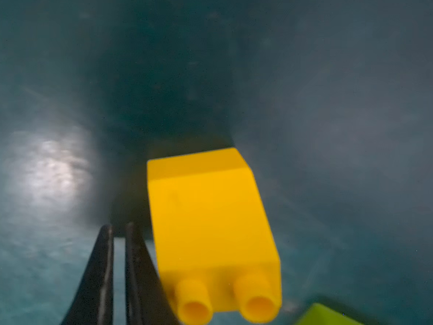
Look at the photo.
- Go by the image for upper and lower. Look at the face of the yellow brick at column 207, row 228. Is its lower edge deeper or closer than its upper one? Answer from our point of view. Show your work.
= Normal (right, down, forward): x=0.14, y=-0.38, z=-0.91
Result: closer
